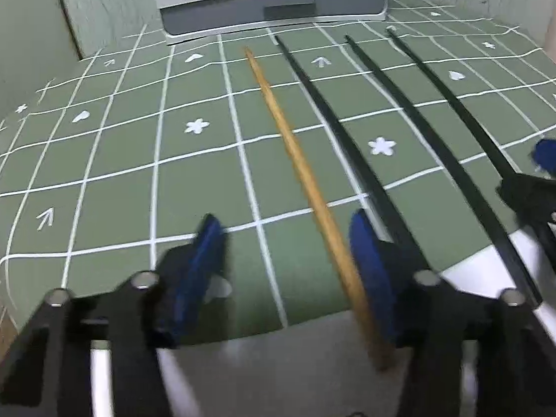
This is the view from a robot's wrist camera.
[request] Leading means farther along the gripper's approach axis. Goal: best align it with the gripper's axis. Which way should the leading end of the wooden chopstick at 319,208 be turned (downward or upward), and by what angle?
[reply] Turn it 28 degrees down
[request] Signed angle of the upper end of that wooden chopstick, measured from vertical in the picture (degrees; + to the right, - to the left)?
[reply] -24
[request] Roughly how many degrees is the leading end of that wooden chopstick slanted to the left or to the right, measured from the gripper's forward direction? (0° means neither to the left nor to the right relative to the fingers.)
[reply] 18 degrees left
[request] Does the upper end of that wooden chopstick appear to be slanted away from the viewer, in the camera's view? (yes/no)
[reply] Yes
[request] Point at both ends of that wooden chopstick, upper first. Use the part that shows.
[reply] 247,46 and 388,368
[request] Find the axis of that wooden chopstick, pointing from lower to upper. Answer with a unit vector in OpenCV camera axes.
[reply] (-0.26, -0.79, 0.56)
